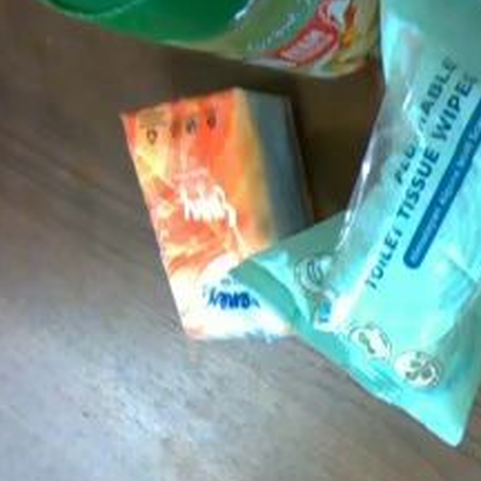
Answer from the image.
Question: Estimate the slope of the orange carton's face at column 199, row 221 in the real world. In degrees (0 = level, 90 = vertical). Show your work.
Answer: Normal (right, down, forward): x=-0.75, y=0.21, z=-0.63
Up: x=-0.69, y=0.08, z=-0.72
Result: 10 degrees

